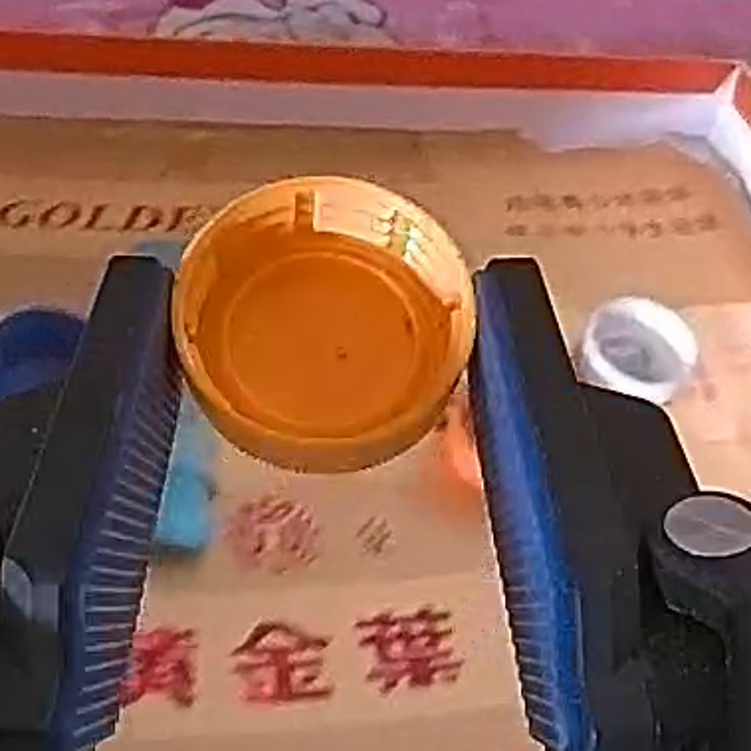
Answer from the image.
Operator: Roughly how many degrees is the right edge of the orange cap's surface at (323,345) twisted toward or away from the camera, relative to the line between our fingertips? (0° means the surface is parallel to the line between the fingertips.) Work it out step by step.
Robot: Normal (right, down, forward): x=0.05, y=-0.25, z=-0.97
Line between the fingertips: x=1.00, y=0.00, z=0.05
Result: 0 deg
